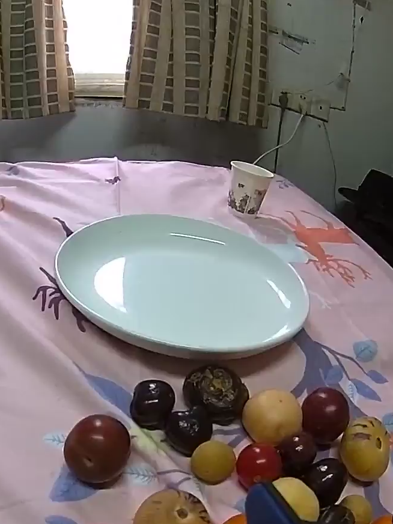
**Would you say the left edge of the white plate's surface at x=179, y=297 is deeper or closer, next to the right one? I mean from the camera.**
Closer

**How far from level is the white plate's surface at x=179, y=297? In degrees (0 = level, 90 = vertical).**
0°

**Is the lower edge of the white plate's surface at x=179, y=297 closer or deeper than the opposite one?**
Closer

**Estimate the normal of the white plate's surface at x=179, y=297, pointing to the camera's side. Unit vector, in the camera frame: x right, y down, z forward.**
x=0.17, y=-0.87, z=-0.46

